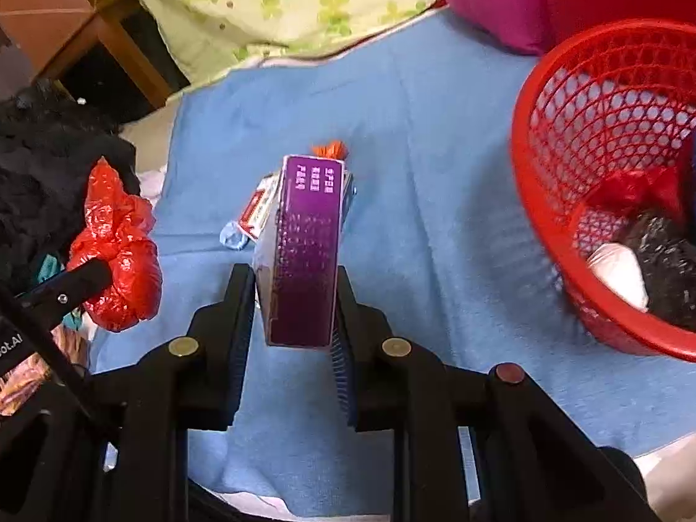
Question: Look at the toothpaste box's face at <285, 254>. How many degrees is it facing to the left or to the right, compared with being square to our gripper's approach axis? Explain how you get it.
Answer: Normal (right, down, forward): x=0.19, y=-0.01, z=-0.98
Fingers: x=-0.16, y=-0.47, z=0.87
Result: 2 degrees right

